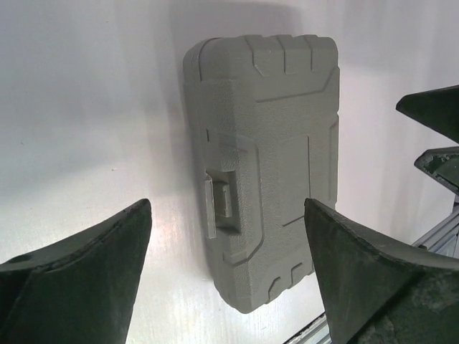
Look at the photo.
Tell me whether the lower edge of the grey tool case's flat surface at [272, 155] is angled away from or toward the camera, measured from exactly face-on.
Away
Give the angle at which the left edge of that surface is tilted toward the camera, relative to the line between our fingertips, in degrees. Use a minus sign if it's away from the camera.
35
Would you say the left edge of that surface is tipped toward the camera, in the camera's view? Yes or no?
Yes
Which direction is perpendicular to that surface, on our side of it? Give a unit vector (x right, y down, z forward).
(0.57, 0.20, -0.80)
